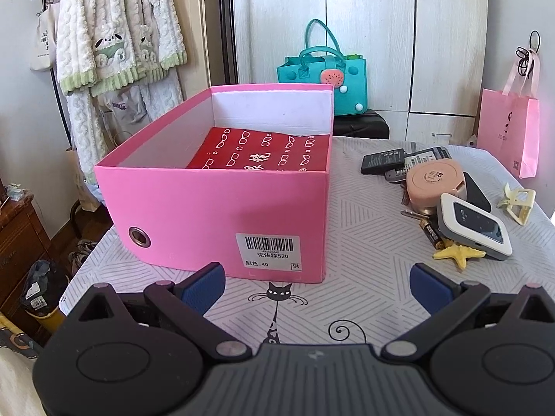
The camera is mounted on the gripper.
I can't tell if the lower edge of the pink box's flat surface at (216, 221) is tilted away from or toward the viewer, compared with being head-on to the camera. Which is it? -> Away from the viewer.
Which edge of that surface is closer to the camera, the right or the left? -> The right edge.
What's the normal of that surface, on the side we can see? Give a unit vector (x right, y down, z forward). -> [-0.18, 0.60, -0.78]
